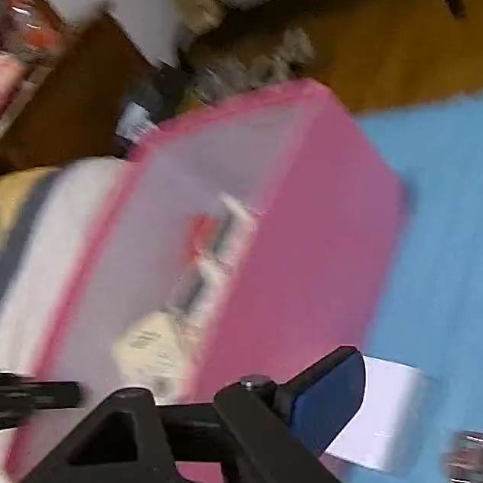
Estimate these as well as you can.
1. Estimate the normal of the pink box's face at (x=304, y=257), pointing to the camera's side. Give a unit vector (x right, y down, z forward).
[0.61, -0.05, -0.79]
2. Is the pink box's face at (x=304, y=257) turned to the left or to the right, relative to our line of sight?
right
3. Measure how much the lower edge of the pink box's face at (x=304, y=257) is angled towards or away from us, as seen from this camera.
towards by 3°
